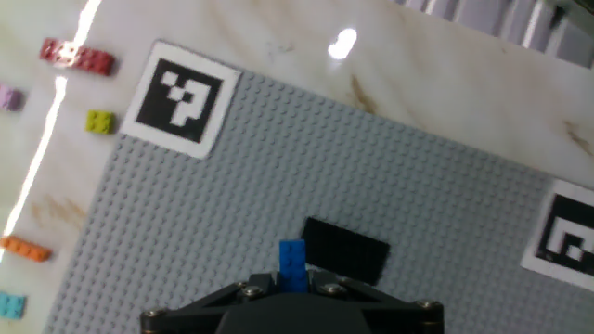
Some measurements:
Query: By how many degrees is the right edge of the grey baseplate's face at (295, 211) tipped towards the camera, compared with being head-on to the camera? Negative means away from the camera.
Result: -2
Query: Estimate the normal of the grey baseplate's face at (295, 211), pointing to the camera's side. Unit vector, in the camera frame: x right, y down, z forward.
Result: x=0.03, y=-0.05, z=-1.00
